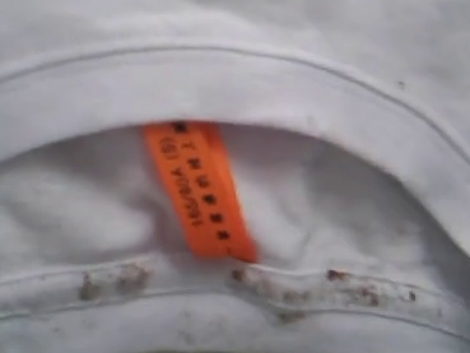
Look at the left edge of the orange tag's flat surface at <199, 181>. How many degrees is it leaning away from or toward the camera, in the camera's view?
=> 0°
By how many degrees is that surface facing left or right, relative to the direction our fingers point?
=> 3° right
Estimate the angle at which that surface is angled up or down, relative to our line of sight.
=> 14° down
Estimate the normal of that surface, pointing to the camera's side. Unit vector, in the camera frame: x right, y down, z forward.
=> [0.05, 0.23, -0.97]
